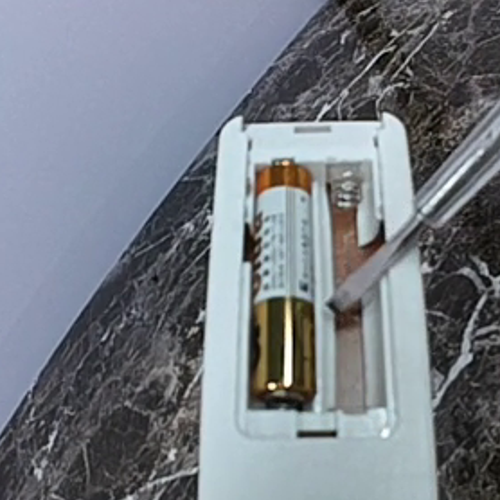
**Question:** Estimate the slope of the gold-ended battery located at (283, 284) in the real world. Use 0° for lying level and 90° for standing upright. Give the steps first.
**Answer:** Ends: upper (280, 160); lower (287, 407)
Axis, lower to upper (right, down, forward): x=0.00, y=-0.86, z=0.51
Up: x=-0.57, y=-0.63, z=-0.53
Result: 16 deg

